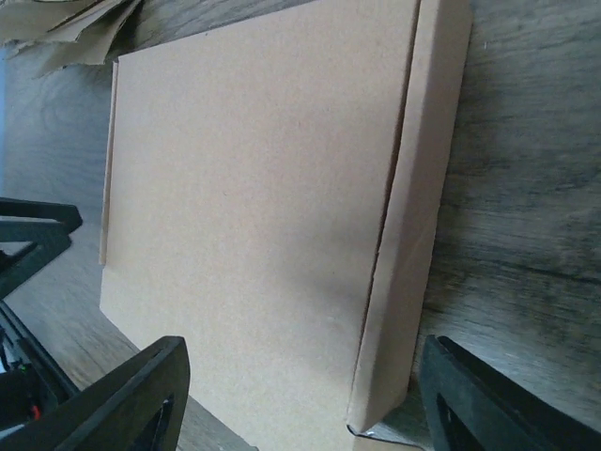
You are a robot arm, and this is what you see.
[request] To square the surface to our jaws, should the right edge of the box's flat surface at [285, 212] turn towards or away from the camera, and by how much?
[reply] Turn it 41° away from the camera
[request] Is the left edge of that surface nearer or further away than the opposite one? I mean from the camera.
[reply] Further away
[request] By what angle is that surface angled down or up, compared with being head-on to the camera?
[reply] 2° up
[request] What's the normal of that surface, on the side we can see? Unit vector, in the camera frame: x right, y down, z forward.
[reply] x=-0.66, y=0.00, z=-0.75
